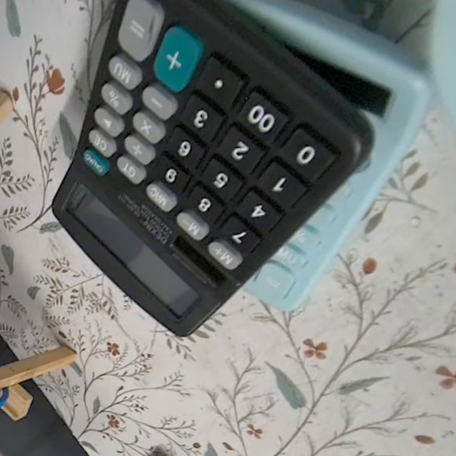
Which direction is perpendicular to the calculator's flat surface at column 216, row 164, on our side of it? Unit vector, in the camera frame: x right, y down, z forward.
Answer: [-0.59, 0.50, -0.63]
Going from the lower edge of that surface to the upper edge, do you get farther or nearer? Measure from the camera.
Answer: nearer
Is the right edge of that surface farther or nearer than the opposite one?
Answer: nearer
